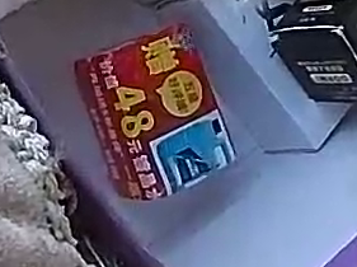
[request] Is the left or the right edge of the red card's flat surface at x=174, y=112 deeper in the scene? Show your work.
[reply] Normal (right, down, forward): (0.54, -0.01, -0.84)
Result: Right.
